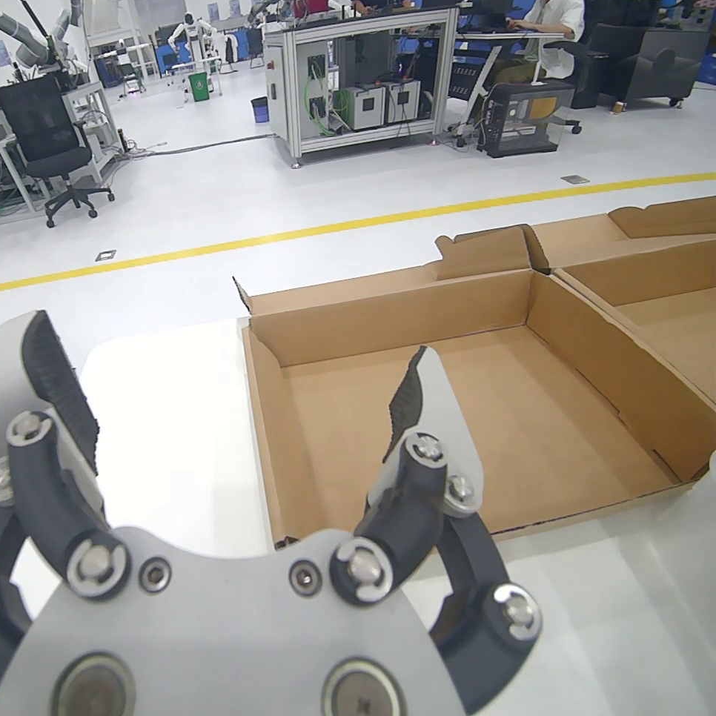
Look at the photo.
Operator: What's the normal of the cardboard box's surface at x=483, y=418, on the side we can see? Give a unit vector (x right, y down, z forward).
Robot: [0.06, -0.71, -0.70]
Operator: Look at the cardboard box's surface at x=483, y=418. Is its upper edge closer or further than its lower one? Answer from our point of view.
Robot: further
